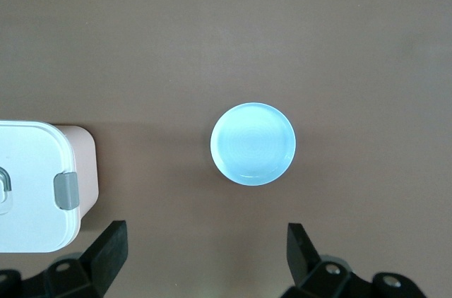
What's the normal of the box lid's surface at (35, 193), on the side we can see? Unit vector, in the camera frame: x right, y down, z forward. [0.01, 0.22, -0.97]
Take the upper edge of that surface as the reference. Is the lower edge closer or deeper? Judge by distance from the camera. deeper
